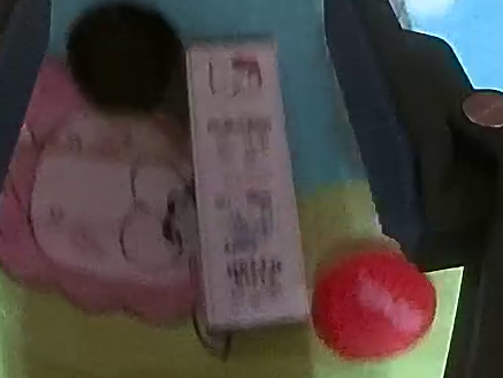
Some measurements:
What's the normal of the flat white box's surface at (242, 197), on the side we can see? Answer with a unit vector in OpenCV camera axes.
[0.18, -0.19, -0.97]
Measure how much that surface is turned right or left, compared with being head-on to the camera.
Right by 10 degrees
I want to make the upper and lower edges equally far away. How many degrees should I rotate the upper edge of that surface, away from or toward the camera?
Turn it toward the camera by 10 degrees
